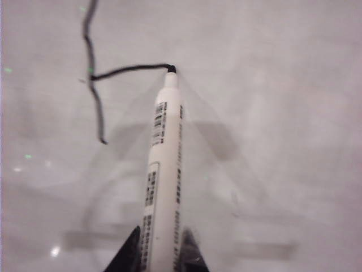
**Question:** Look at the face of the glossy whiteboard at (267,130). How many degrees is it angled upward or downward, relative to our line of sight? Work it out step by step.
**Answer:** Normal (right, down, forward): [-0.08, 0.43, -0.90]
Result: downward by 25 degrees

